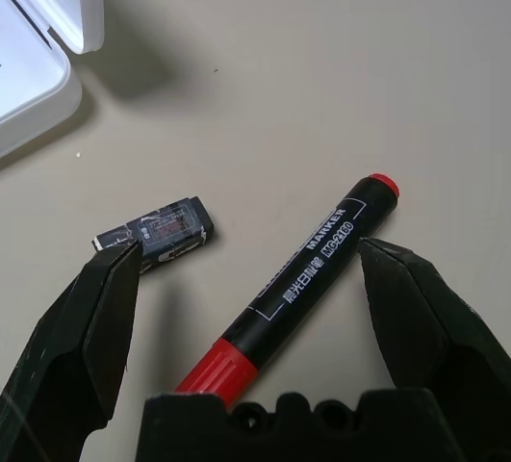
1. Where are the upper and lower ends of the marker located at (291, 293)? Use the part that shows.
(384, 175) and (197, 411)
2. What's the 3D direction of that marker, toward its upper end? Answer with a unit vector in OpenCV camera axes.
x=0.61, y=-0.68, z=0.40
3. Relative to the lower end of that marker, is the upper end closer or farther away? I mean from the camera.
Farther away.
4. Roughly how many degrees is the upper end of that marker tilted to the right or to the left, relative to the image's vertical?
Right by 38 degrees.
